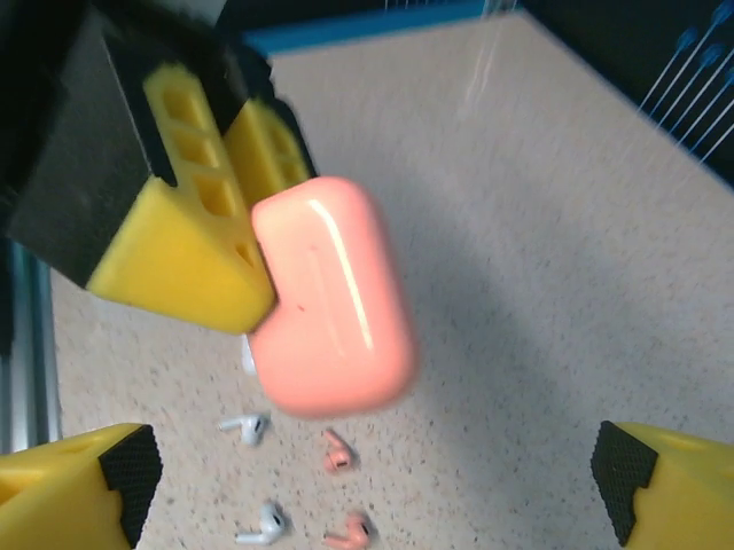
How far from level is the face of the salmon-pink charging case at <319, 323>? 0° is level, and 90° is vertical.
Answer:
46°.
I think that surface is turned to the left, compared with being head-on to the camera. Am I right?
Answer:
Yep.
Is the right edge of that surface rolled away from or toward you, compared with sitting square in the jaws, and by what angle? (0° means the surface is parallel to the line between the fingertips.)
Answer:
21° toward.
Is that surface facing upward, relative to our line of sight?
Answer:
Nope.
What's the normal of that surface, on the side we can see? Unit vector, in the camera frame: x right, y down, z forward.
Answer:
(-0.37, 0.08, -0.93)
